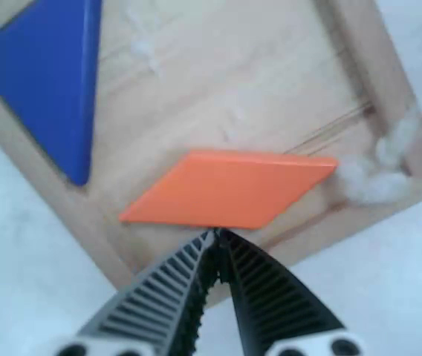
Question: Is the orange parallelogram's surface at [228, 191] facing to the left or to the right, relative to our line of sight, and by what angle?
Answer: to the left by 3°

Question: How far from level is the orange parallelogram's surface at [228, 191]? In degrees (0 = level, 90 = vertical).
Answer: 3°

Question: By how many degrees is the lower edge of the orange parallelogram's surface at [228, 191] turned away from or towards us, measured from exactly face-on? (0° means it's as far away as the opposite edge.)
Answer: away from us by 21°

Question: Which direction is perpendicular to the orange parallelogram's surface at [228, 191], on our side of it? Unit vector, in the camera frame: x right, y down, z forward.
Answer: x=-0.10, y=0.32, z=-0.94

